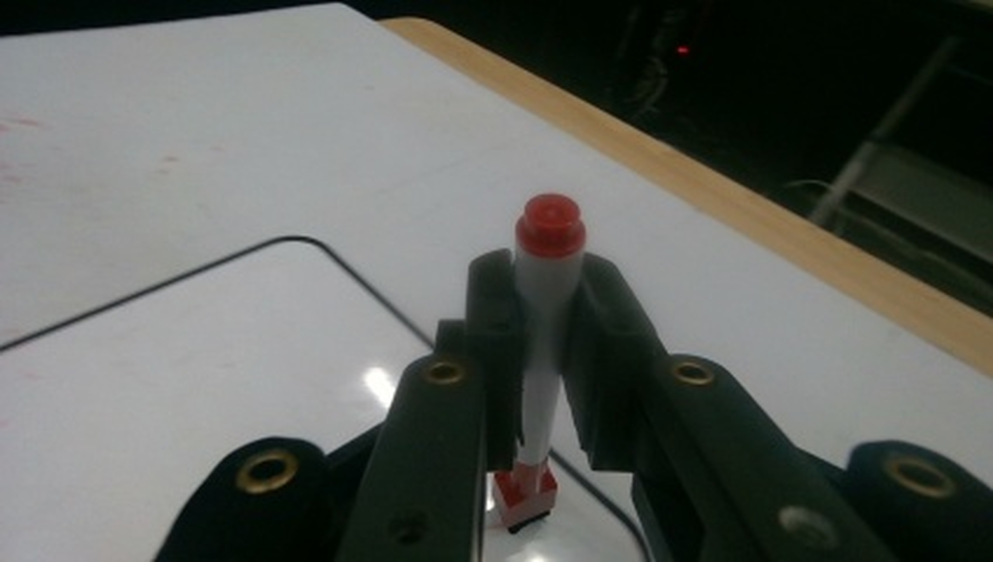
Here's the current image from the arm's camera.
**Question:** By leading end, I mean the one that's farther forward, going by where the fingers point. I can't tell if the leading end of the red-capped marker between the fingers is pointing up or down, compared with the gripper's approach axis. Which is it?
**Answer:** Down

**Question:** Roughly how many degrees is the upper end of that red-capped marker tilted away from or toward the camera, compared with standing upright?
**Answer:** Away from the camera by 4 degrees

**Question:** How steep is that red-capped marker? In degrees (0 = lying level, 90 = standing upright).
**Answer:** 78 degrees

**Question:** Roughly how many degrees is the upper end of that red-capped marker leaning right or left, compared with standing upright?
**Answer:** Left by 11 degrees

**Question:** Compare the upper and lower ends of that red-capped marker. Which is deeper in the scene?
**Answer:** The lower end

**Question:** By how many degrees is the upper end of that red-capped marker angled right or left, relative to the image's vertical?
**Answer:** Right by 5 degrees

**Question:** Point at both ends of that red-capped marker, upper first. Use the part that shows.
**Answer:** <557, 195> and <527, 532>

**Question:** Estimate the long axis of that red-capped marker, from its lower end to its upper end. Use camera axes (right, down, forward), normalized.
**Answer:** [0.01, -0.82, -0.57]

